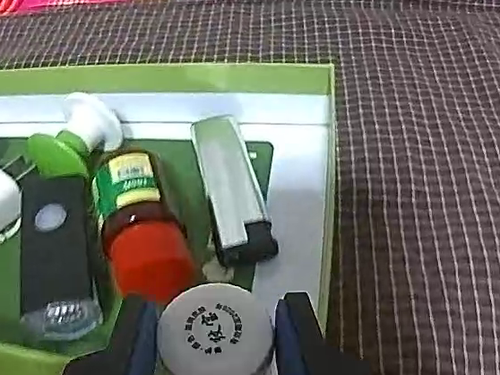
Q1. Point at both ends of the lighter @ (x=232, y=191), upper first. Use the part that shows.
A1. (x=211, y=117) and (x=252, y=266)

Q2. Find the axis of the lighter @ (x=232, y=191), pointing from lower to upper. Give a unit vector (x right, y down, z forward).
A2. (-0.22, -0.71, 0.66)

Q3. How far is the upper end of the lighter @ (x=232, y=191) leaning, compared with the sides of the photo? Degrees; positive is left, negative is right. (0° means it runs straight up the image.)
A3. 15

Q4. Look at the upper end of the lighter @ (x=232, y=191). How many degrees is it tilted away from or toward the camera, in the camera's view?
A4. away from the camera by 43 deg

